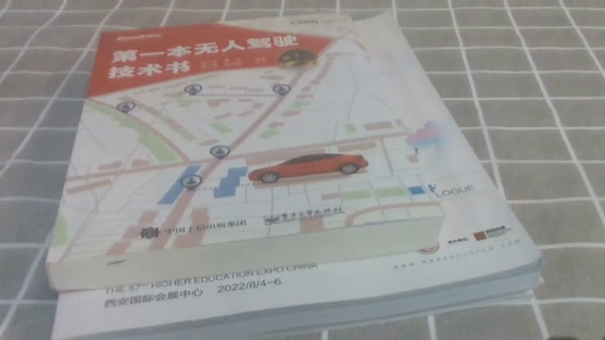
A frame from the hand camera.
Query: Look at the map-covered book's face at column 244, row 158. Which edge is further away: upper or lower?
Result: the upper edge
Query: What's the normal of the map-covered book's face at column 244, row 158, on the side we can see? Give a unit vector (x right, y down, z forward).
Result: x=-0.04, y=-0.83, z=-0.56
